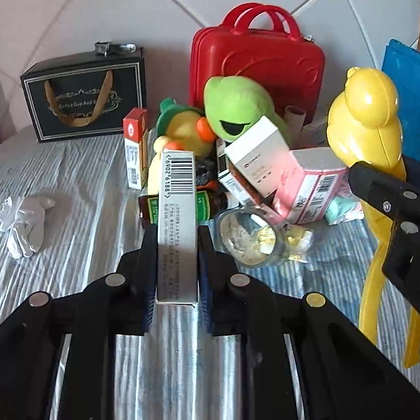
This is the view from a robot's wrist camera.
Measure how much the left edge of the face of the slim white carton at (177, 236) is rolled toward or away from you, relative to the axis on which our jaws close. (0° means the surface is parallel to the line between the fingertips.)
0 deg
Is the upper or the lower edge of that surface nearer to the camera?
the lower edge
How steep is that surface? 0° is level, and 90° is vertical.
21 deg
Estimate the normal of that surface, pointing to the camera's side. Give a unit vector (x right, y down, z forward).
[0.15, -0.34, -0.93]
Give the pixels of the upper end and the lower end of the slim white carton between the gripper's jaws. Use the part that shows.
(178, 149) and (176, 306)
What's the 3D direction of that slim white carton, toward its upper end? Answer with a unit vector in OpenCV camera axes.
[-0.04, -0.94, 0.34]
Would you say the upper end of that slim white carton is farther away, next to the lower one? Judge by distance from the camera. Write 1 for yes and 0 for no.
1
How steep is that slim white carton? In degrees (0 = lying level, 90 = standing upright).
21 deg
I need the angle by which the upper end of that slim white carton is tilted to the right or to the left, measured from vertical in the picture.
1 deg to the right
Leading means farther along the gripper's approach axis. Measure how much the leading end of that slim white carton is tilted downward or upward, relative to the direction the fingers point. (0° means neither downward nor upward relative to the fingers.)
45 deg upward
